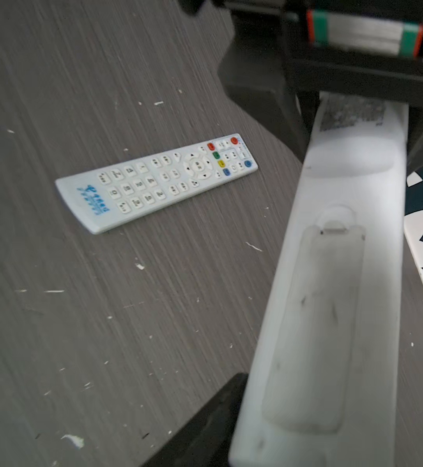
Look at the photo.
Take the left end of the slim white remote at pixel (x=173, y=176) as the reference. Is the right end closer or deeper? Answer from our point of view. deeper
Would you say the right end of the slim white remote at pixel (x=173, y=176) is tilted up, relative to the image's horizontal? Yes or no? yes
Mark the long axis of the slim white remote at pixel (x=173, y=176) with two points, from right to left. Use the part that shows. (x=250, y=148) and (x=72, y=212)
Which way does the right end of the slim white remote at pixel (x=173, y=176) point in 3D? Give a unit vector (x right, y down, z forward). (0.79, -0.48, 0.38)
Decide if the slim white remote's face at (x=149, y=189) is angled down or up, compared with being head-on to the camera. up
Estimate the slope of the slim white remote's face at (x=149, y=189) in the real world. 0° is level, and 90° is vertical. 2°
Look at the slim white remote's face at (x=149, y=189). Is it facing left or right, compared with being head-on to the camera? right
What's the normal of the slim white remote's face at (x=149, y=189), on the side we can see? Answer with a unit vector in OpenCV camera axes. (0.29, -0.24, -0.93)
